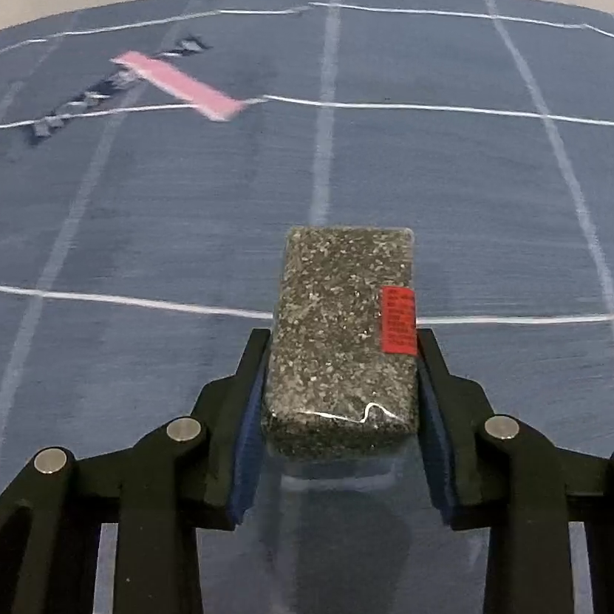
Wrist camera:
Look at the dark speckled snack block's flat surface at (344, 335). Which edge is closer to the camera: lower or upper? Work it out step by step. Normal (right, down, forward): [-0.04, -0.48, -0.88]
Result: Lower.
